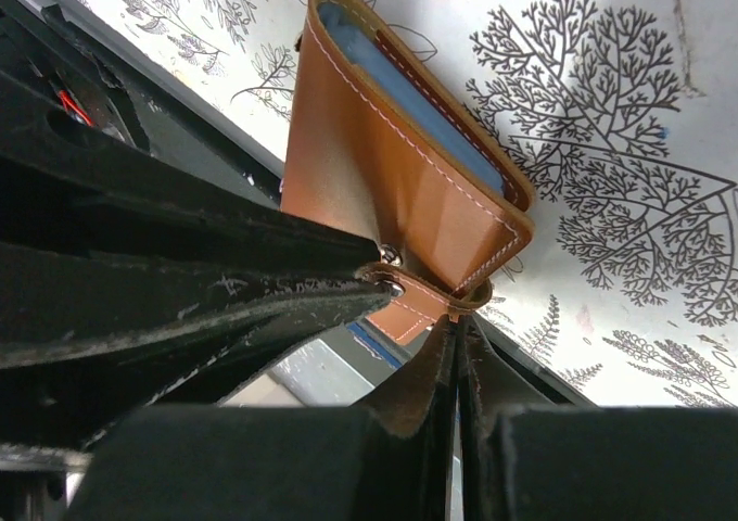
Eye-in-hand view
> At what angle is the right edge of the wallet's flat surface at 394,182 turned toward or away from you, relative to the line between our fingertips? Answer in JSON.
{"direction": "toward", "degrees": 31}
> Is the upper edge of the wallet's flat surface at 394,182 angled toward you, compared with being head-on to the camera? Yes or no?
yes
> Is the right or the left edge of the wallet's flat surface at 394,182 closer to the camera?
the right edge
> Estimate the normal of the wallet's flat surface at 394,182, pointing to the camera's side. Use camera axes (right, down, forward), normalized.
[-0.63, 0.58, -0.51]
